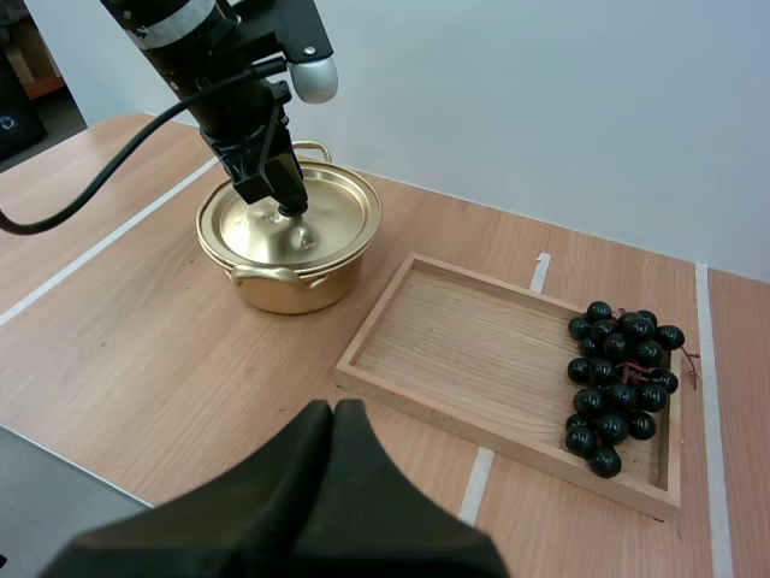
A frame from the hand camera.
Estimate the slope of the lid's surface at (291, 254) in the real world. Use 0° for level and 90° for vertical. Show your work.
Normal (right, down, forward): [0.02, -0.70, -0.71]
Up: [0.03, -0.70, -0.71]
Result: 0°.

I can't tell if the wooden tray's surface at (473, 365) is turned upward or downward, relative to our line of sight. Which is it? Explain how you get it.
Normal (right, down, forward): [0.03, -0.70, -0.72]
Result: Up.

